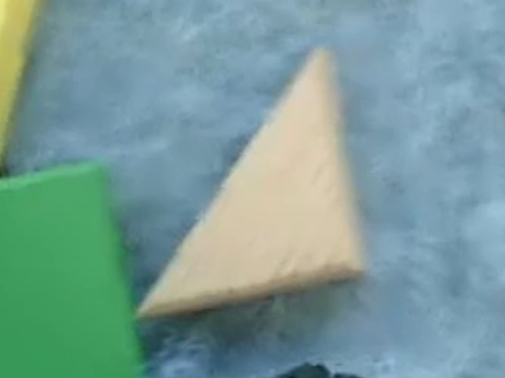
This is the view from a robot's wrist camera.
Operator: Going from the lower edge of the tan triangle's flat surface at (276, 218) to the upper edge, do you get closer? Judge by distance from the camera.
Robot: no
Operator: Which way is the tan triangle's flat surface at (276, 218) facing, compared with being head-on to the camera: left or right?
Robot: left
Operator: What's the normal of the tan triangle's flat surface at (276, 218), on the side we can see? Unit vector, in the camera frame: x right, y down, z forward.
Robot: [-0.29, -0.18, -0.94]
